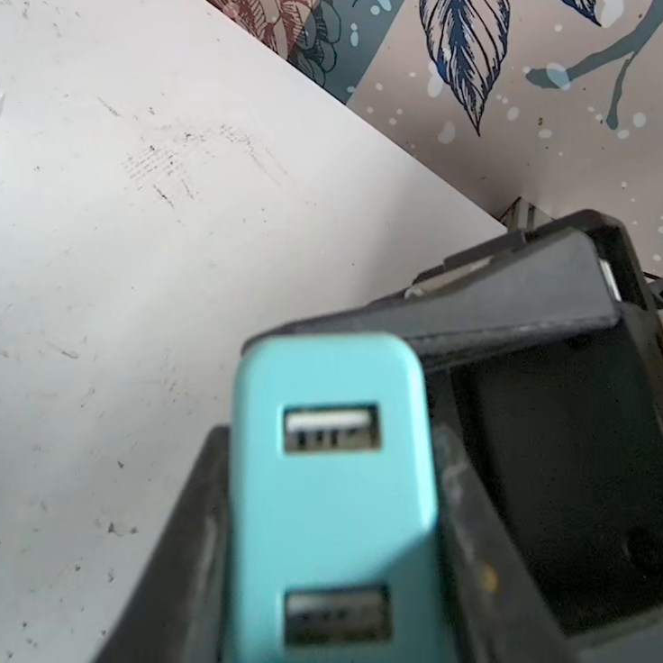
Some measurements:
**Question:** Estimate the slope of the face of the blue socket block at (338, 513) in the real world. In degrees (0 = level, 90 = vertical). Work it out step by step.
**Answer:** Normal (right, down, forward): (0.04, -0.16, -0.99)
Up: (0.47, -0.54, -0.70)
Result: 37°

